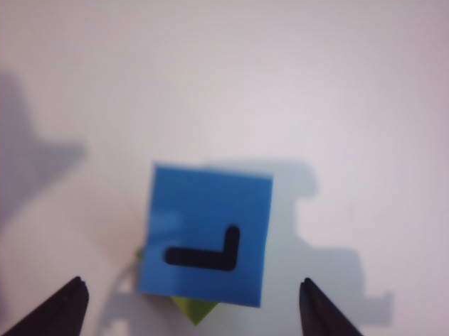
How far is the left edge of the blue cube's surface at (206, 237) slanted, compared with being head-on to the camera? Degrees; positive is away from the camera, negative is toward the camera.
6
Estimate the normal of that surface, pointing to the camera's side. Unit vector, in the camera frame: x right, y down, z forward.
[-0.06, -0.15, -0.99]
